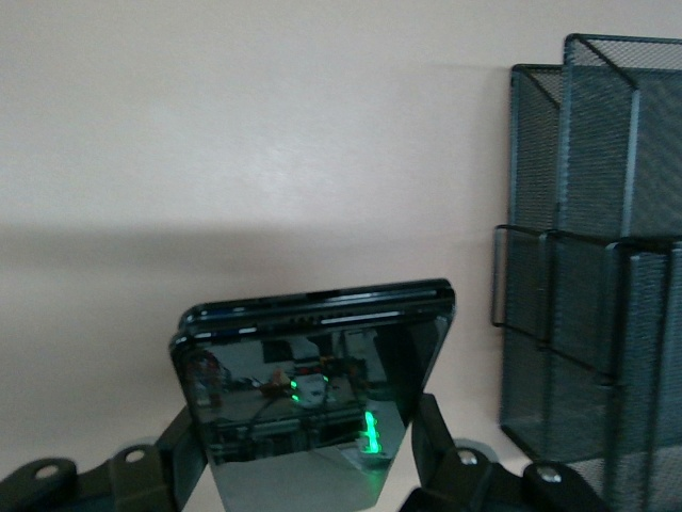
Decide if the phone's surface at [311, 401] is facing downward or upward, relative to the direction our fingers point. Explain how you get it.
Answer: Normal (right, down, forward): [0.17, 0.64, -0.75]
Fingers: [0.00, -0.11, 0.99]
Result: downward
